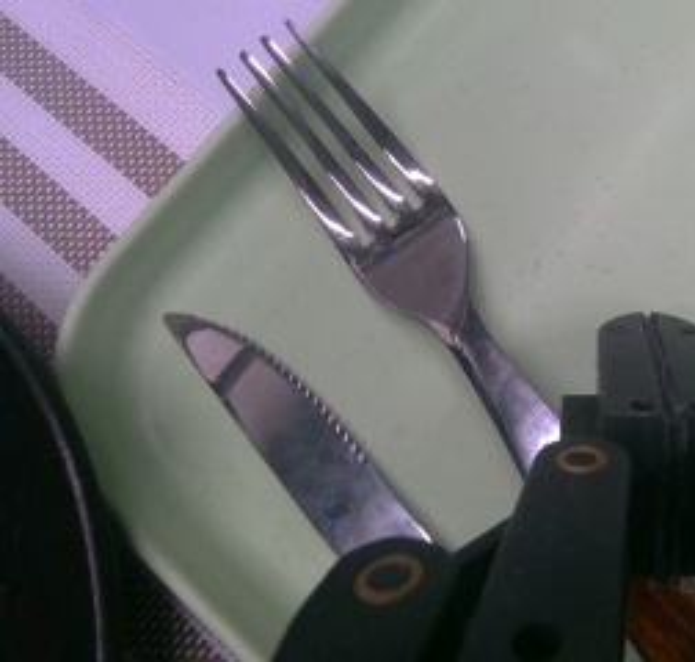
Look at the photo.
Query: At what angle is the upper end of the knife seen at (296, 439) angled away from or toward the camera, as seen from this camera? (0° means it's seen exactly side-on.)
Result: away by 24 degrees
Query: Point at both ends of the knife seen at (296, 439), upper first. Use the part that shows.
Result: (181, 305) and (403, 563)
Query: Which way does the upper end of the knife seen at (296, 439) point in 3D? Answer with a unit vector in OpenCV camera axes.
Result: (-0.59, -0.67, 0.46)
